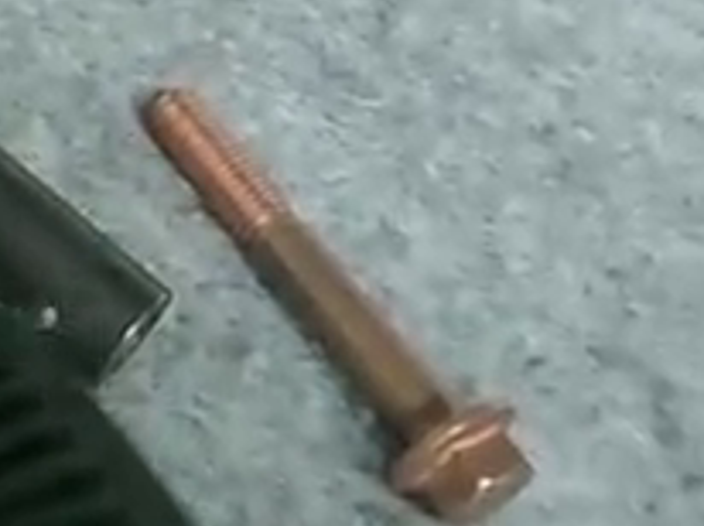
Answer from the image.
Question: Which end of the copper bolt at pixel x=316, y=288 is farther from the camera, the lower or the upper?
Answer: Upper

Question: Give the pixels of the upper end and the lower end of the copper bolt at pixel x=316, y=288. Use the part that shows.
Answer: x=153, y=95 and x=500, y=506

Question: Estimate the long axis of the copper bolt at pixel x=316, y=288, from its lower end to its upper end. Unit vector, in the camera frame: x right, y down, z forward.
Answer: (-0.60, -0.73, 0.33)

